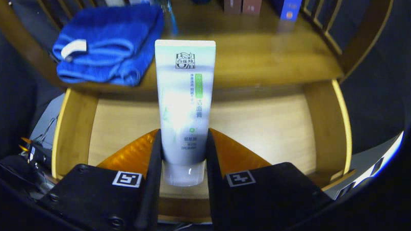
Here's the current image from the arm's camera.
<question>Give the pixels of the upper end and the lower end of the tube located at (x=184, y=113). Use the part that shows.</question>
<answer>(x=187, y=40) and (x=181, y=186)</answer>
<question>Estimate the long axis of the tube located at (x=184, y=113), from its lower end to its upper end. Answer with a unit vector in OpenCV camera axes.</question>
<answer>x=0.07, y=-0.89, z=-0.45</answer>
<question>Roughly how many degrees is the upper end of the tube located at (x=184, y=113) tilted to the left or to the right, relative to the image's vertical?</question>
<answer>To the right by 2 degrees.</answer>
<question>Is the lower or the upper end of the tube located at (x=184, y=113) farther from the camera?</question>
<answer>The lower end.</answer>
